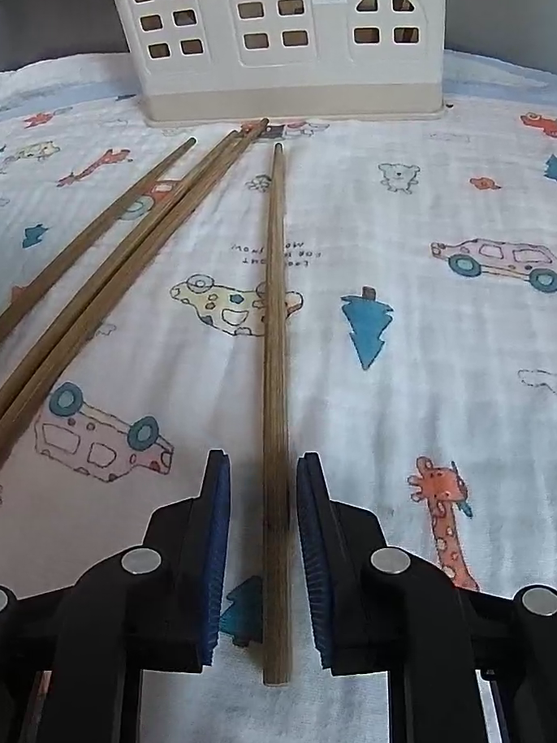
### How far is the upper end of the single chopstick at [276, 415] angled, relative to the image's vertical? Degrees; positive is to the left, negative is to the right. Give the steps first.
Ends: upper [273, 144]; lower [274, 684]
Result: 0

